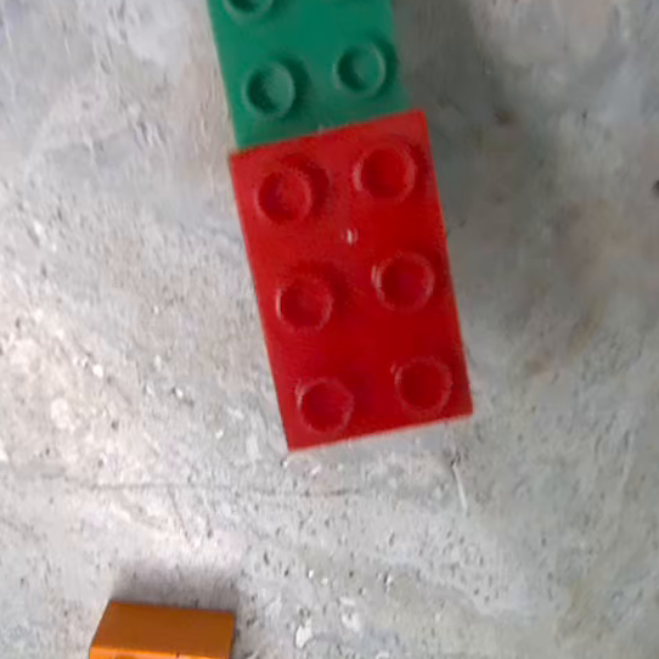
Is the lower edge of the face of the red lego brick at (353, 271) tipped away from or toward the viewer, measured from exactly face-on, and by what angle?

away from the viewer by 6 degrees

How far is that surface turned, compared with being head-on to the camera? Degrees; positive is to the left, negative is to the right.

-6

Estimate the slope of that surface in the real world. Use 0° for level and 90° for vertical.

3 degrees

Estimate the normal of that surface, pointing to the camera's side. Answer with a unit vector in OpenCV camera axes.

x=0.07, y=0.18, z=-0.98

